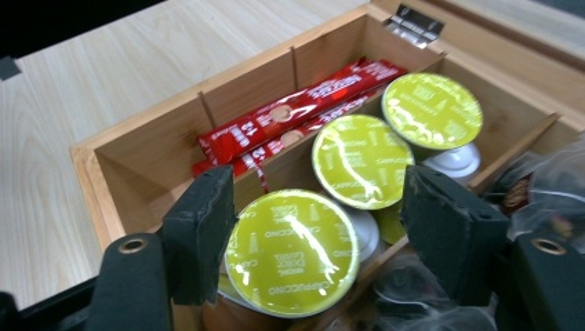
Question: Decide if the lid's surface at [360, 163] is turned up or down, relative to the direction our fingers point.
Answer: Up

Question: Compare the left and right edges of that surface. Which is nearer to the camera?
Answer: Left

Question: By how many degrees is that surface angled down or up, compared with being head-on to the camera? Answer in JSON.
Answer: {"direction": "up", "degrees": 25}

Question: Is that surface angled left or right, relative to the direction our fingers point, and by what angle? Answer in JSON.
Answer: {"direction": "right", "degrees": 7}

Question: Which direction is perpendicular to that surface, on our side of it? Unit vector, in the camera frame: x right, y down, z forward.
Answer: (0.10, -0.40, -0.91)

